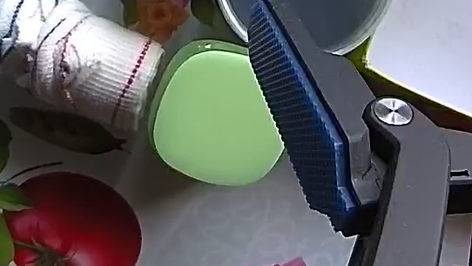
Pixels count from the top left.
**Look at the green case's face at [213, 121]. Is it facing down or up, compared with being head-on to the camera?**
down

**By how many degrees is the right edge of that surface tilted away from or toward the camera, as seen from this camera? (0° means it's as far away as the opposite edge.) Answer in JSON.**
{"direction": "away", "degrees": 2}

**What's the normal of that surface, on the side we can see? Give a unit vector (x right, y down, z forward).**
(0.07, 0.17, -0.98)

